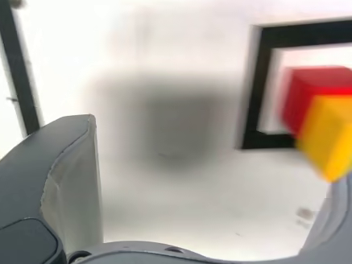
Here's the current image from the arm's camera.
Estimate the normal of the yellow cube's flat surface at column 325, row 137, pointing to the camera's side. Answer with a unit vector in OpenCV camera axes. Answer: [-0.99, 0.00, -0.14]
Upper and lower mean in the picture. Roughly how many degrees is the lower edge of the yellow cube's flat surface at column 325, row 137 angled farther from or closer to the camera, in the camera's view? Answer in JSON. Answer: {"direction": "closer", "degrees": 1}
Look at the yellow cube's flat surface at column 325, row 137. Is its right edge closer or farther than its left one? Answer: Closer.
